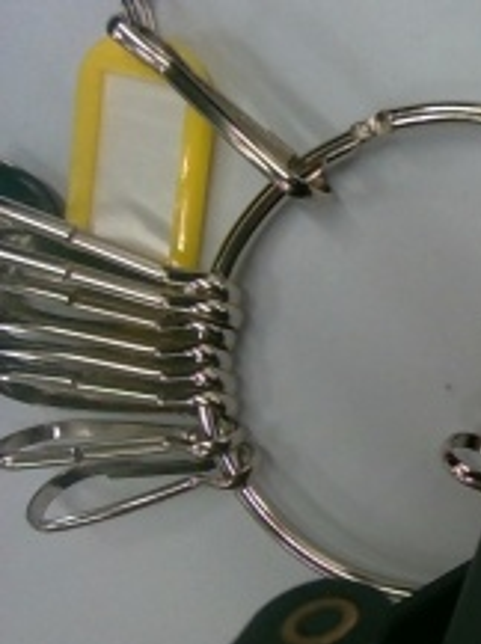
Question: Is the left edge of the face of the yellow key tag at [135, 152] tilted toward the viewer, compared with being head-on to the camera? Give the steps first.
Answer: Normal (right, down, forward): [-0.52, 0.13, -0.85]
Result: no

